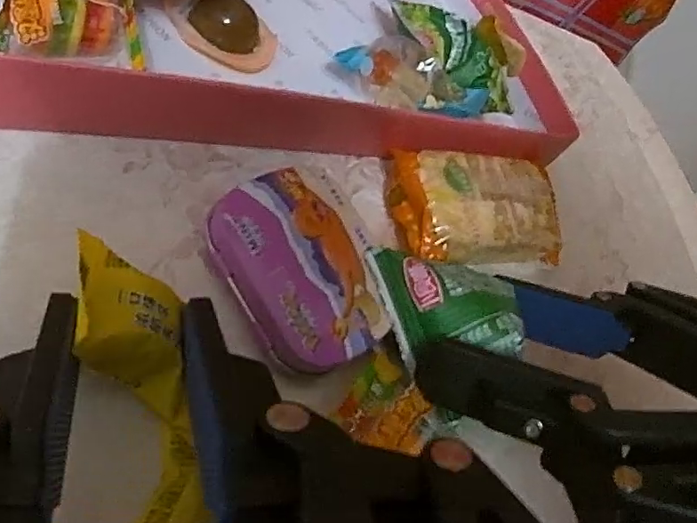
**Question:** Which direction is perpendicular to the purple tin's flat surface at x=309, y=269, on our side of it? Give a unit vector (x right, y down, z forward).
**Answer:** [0.53, -0.41, -0.74]

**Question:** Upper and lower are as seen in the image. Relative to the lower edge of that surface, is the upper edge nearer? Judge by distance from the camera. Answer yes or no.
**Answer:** No

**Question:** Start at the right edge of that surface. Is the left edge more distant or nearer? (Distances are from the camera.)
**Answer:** Nearer

